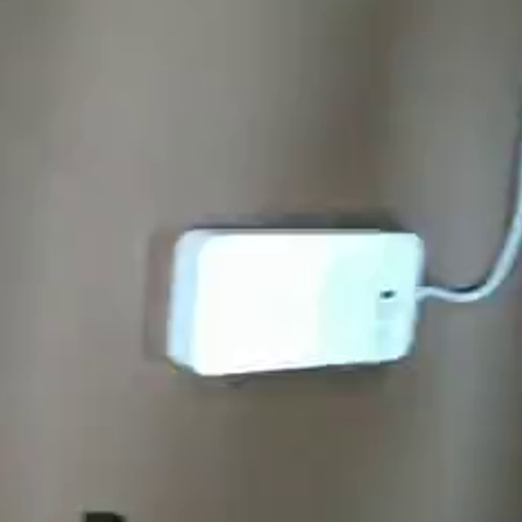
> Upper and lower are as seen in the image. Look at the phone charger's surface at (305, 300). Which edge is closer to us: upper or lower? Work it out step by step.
Normal (right, down, forward): (0.66, 0.15, -0.74)
Result: upper
